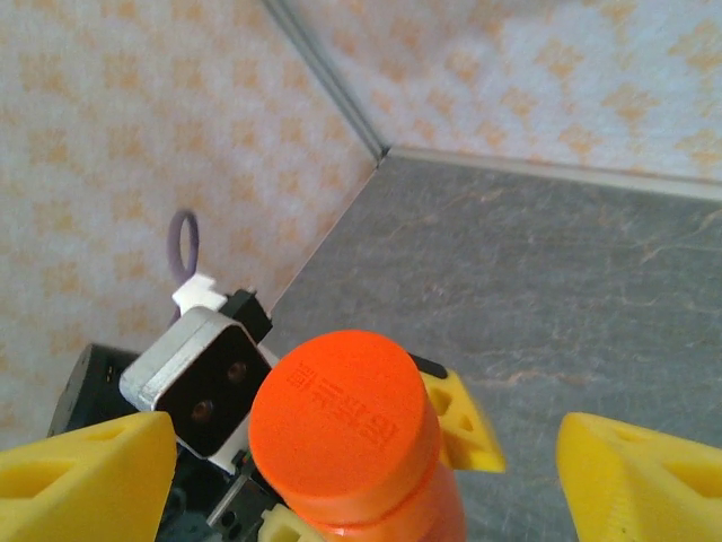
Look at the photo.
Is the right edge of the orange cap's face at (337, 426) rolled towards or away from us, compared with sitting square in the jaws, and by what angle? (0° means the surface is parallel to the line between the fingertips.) towards us by 8 deg
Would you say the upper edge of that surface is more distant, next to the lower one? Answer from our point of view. yes
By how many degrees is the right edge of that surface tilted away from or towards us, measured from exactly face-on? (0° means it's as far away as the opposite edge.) towards us by 12 deg
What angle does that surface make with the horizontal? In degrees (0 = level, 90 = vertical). 23 deg
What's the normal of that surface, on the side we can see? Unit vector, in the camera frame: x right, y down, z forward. (-0.15, -0.69, -0.71)
